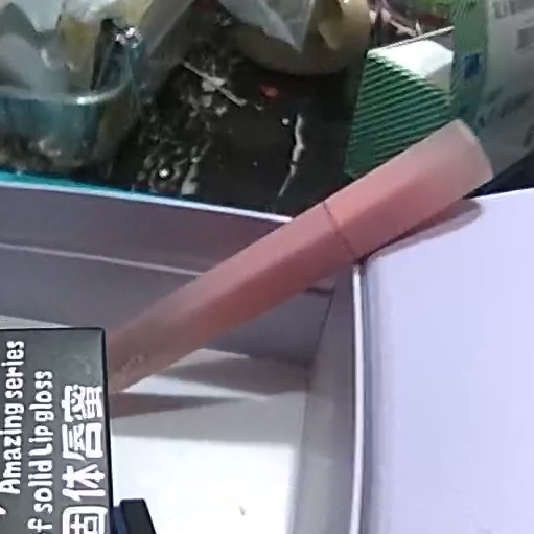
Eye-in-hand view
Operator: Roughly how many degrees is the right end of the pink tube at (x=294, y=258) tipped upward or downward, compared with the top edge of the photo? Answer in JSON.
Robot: {"direction": "up", "degrees": 30}
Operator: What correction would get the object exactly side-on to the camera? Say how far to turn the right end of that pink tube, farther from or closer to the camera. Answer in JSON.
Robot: {"turn": "farther", "degrees": 9}
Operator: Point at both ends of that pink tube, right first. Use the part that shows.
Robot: (x=484, y=147) and (x=99, y=368)
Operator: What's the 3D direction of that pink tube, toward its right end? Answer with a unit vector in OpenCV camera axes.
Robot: (0.85, -0.49, -0.18)
